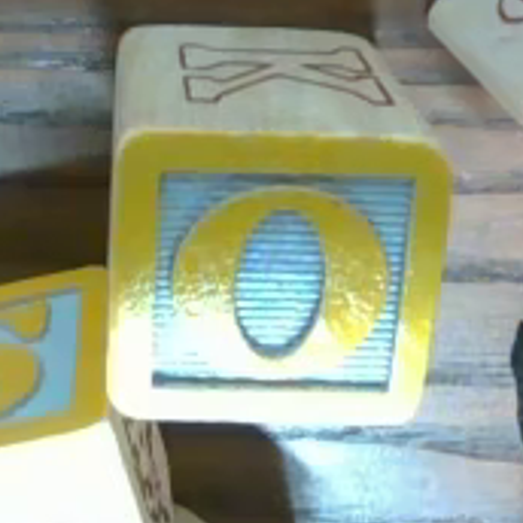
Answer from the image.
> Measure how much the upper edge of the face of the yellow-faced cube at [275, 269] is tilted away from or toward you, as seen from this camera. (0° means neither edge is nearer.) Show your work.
Normal (right, down, forward): (0.12, 0.53, -0.84)
Result: toward by 33°
